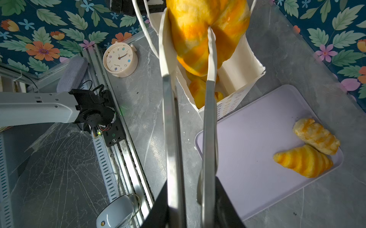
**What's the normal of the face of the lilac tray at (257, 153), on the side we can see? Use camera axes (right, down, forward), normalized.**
x=-0.16, y=-0.18, z=-0.97

